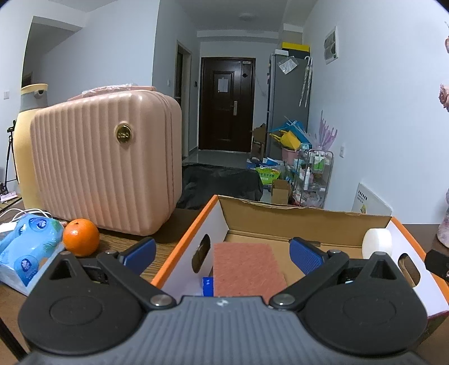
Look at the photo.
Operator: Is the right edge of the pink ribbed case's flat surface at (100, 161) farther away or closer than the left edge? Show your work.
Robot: Normal (right, down, forward): (-0.08, 0.34, -0.94)
Result: closer
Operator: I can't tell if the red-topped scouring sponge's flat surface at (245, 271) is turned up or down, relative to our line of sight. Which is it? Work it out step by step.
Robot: Normal (right, down, forward): (0.04, -0.92, -0.38)
Result: up
